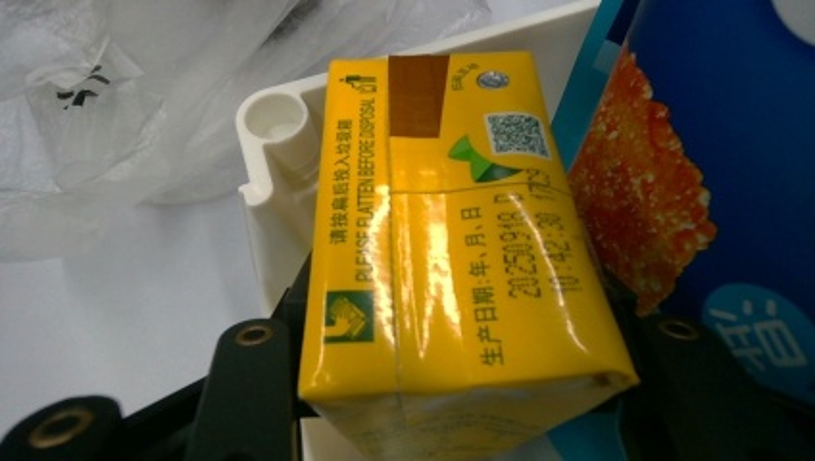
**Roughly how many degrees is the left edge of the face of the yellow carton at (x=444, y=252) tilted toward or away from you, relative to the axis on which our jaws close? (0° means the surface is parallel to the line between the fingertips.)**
4 degrees away from me.

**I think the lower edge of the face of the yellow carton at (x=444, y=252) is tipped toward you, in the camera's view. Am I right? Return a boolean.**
True

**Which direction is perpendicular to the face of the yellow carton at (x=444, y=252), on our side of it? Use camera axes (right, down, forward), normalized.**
[-0.05, -0.48, -0.87]

